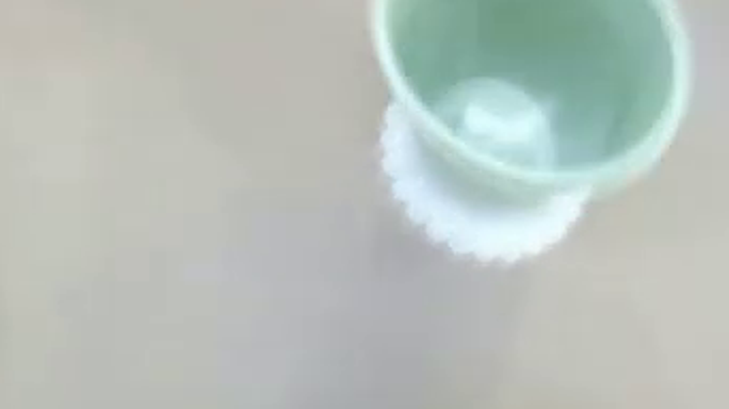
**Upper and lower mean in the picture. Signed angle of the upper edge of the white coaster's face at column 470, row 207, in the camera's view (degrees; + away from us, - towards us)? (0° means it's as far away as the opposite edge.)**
9

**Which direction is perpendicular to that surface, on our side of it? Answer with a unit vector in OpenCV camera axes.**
x=-0.05, y=-0.15, z=-0.99

